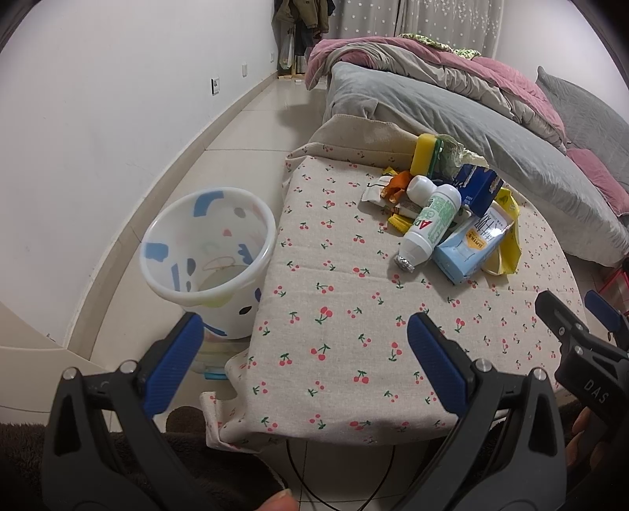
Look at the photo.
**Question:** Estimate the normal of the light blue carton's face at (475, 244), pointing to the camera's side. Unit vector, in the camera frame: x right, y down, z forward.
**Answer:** x=-0.25, y=-0.46, z=-0.85

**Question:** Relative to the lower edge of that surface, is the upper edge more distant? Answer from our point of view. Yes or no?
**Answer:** yes

